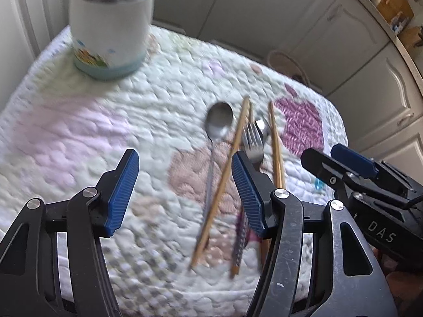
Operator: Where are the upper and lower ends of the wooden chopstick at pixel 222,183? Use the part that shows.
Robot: 247,95 and 190,267
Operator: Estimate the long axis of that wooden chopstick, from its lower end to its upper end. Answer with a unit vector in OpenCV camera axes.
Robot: x=0.30, y=-0.88, z=0.38
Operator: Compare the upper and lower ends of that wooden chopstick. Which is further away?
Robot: upper
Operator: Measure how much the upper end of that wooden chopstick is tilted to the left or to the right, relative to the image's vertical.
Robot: right by 19 degrees
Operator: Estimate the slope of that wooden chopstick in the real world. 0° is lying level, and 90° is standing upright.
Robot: 1 degree
